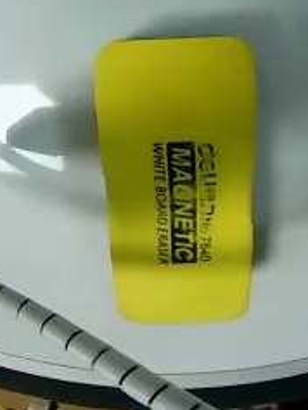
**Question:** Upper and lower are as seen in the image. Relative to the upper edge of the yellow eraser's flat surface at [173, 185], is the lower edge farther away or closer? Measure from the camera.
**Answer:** farther away

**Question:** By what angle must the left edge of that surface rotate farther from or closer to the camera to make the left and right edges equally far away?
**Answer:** turn it 2° closer to the camera

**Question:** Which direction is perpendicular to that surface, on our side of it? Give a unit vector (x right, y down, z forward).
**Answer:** x=-0.08, y=0.43, z=-0.90

